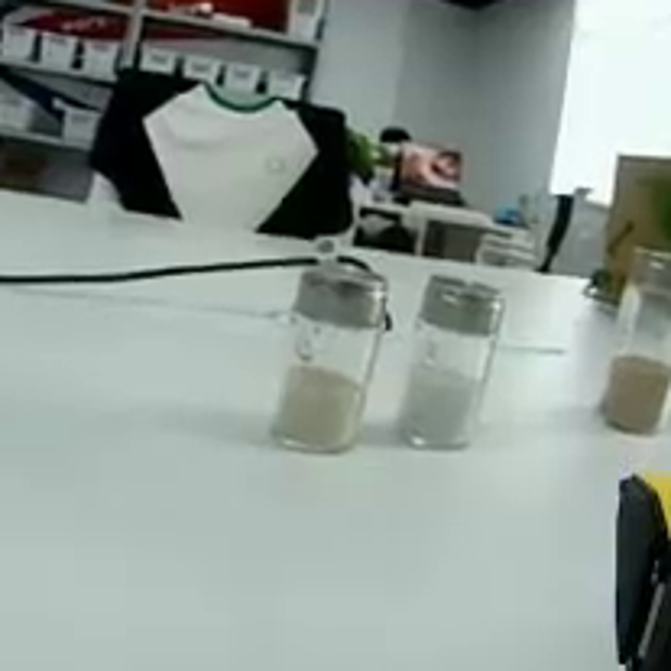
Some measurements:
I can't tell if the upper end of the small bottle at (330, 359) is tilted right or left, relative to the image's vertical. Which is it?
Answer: Right.
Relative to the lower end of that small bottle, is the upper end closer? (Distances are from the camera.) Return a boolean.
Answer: True
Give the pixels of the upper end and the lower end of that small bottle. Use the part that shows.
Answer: (349, 265) and (310, 452)
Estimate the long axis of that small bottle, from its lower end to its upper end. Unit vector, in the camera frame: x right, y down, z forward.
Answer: x=0.19, y=-0.96, z=-0.21
